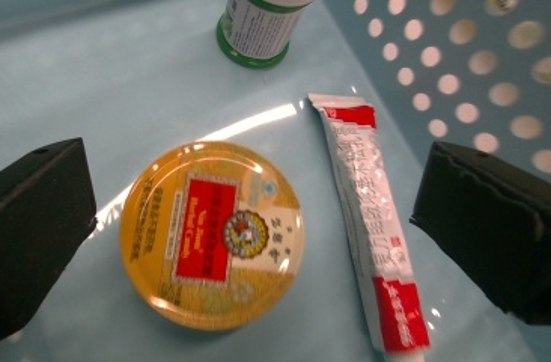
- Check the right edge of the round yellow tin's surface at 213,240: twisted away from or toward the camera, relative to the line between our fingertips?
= Away
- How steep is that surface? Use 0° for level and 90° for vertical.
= 2 degrees
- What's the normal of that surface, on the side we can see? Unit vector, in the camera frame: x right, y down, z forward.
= x=0.28, y=-0.21, z=-0.93
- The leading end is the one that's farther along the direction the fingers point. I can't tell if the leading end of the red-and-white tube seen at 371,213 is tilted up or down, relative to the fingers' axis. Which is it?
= Up
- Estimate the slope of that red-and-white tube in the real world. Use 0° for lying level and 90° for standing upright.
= 4 degrees
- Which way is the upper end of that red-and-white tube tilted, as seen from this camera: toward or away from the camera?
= Away
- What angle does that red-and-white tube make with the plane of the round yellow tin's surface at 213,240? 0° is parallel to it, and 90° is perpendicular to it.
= 6 degrees
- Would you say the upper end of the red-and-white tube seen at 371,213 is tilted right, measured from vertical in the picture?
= No
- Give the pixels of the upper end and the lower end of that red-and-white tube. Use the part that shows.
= 339,84 and 406,361
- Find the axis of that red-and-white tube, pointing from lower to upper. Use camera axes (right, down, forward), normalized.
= x=-0.15, y=-0.95, z=0.29
